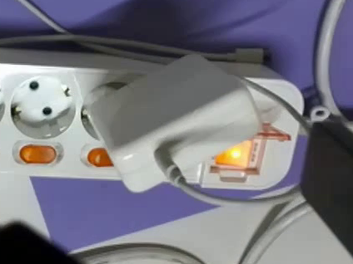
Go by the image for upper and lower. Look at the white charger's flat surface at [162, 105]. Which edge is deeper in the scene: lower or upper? the upper edge
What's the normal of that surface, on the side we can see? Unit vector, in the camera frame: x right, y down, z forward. (-0.36, -0.80, -0.49)
